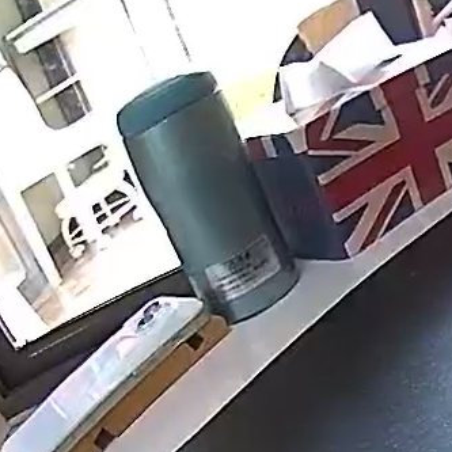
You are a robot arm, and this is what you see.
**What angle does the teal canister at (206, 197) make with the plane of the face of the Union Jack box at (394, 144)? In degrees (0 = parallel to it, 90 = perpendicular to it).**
2°

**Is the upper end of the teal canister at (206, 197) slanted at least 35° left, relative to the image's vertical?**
no

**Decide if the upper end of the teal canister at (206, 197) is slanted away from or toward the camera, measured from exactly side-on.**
toward

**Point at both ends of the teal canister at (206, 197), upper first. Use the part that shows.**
(160, 81) and (256, 313)

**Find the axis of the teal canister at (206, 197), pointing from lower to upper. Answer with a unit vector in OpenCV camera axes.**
[-0.42, -0.88, -0.21]

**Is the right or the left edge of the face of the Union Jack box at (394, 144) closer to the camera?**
left

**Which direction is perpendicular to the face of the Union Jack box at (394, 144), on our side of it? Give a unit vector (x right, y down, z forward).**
[0.48, 0.01, -0.87]

